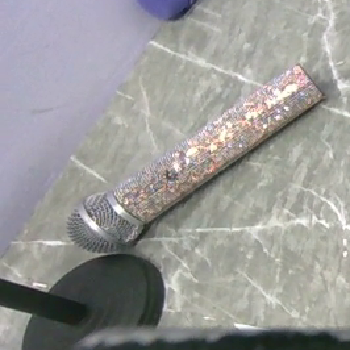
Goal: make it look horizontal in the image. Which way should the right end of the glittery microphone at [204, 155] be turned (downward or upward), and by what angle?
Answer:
Turn it 36° downward
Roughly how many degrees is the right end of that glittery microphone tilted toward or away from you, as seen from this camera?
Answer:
9° toward me
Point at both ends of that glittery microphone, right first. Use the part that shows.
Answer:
[310, 78] and [78, 245]
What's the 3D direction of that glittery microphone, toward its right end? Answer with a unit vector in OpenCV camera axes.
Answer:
(0.75, -0.64, -0.19)
